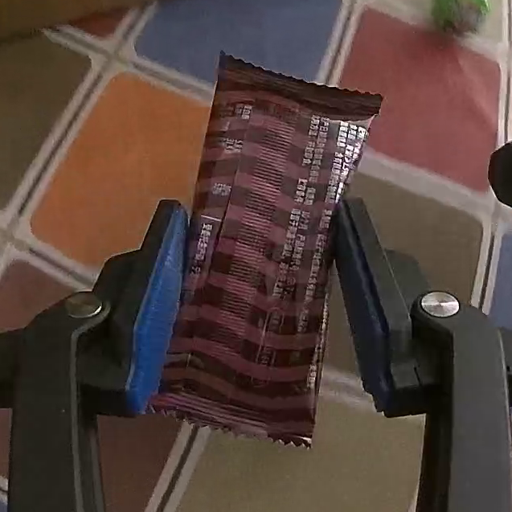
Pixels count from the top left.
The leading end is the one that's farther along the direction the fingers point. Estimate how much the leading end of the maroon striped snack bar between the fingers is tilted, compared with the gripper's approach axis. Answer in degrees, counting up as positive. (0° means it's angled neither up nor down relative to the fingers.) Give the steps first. Ends: upper (304, 68); lower (225, 432)
Axis, lower to upper (right, down, forward): (0.21, -0.98, 0.05)
Fingers: (-0.01, -0.57, 0.82)
Result: 52
